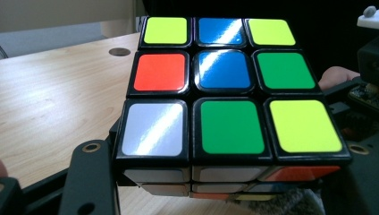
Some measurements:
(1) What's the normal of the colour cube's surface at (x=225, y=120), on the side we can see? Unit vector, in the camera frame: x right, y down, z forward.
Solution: (-0.02, -0.49, -0.87)
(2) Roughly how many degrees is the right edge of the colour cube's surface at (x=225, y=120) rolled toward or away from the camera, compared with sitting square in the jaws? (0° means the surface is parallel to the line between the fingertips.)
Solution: toward by 1°
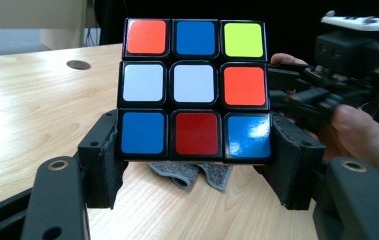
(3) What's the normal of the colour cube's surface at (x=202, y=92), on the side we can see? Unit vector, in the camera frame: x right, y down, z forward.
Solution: (0.04, -0.16, -0.99)
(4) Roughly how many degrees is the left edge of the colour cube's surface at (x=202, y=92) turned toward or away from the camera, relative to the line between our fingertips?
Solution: away by 4°
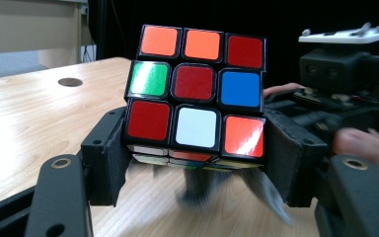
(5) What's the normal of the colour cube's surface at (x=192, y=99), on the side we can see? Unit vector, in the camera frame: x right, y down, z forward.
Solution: (0.05, -0.27, -0.96)
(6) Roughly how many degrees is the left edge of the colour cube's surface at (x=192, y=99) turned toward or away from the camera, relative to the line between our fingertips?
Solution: away by 2°
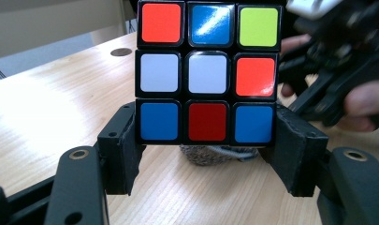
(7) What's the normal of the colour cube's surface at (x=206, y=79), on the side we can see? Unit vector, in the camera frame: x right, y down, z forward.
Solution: (0.01, 0.09, -1.00)
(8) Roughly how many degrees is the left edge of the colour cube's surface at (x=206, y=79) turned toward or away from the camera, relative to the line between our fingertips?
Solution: away by 2°
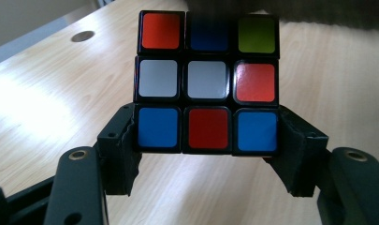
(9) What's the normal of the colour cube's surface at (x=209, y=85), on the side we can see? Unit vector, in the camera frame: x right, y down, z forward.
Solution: (0.01, -0.06, -1.00)
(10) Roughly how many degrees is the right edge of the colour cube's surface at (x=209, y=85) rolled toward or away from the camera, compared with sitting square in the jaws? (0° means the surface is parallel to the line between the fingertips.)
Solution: toward by 2°
